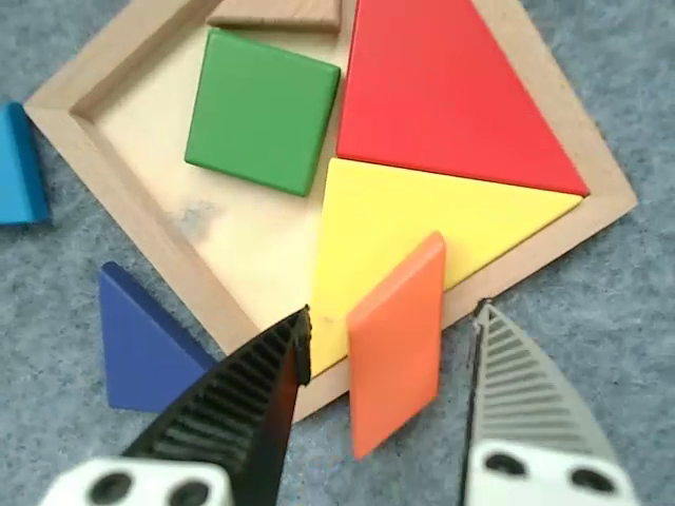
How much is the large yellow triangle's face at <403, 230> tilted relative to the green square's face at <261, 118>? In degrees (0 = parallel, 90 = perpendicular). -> 1°
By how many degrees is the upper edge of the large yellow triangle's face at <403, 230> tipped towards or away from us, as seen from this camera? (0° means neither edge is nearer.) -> 10° towards
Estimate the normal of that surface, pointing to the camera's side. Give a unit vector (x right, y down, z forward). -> (-0.08, 0.23, -0.97)
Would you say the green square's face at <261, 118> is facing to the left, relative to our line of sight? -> Yes
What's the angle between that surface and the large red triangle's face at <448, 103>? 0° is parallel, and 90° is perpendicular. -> 2°
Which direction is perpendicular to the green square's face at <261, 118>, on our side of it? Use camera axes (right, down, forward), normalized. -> (-0.09, 0.22, -0.97)
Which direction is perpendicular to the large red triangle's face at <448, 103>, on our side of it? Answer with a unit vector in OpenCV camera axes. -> (-0.06, 0.24, -0.97)
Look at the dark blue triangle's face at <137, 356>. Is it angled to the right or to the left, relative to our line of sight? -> Left
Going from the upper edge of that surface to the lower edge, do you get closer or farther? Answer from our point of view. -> Farther
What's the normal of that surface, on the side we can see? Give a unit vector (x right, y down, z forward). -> (-0.07, 0.22, -0.97)
